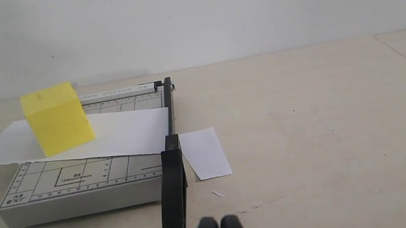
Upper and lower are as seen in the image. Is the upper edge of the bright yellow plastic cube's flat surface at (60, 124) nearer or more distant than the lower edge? nearer
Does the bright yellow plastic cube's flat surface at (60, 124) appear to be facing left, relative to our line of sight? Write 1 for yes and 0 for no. 0
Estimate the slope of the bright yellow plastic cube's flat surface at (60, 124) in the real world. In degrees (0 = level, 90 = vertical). 90 degrees
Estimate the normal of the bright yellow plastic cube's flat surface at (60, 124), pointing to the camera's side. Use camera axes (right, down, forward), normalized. x=0.50, y=0.36, z=-0.79
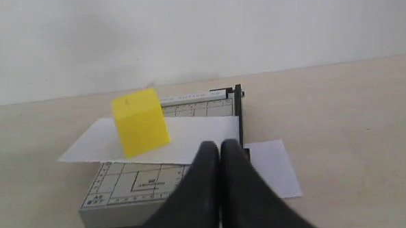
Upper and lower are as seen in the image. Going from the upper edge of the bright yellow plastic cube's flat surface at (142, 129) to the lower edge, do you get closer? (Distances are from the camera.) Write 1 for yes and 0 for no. 0
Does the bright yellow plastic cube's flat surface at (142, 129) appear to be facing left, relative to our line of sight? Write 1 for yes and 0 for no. 0
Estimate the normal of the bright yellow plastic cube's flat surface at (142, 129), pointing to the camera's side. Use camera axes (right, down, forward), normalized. x=0.35, y=0.42, z=-0.84
